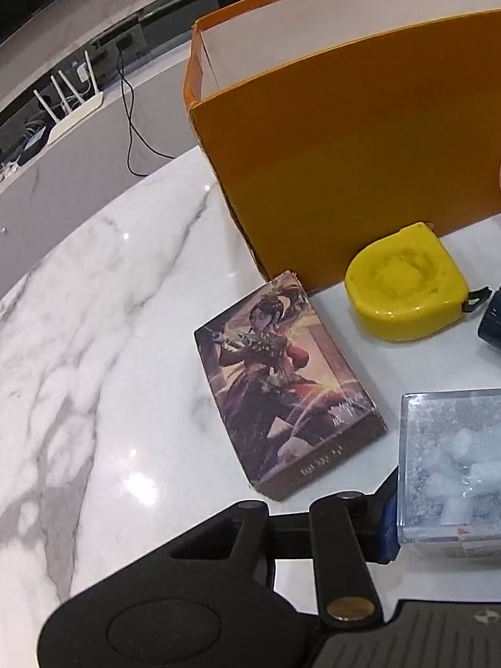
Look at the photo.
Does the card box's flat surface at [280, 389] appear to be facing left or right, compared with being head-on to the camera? Left.
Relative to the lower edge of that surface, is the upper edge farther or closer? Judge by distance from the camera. Farther.
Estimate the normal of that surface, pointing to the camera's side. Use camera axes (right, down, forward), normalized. [-0.42, -0.54, -0.73]
